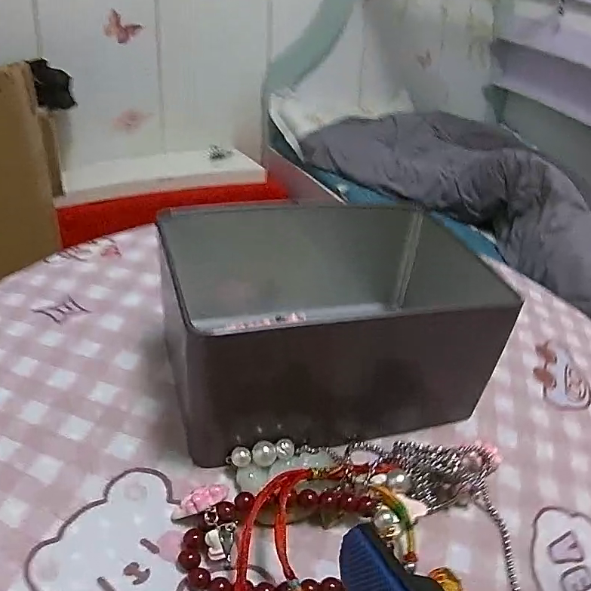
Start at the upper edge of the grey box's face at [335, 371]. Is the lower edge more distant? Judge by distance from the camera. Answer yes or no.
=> yes
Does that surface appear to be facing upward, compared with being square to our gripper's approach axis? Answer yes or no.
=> no
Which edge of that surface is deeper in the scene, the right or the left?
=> right
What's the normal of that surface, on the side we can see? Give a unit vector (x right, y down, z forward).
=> [0.33, 0.54, -0.77]
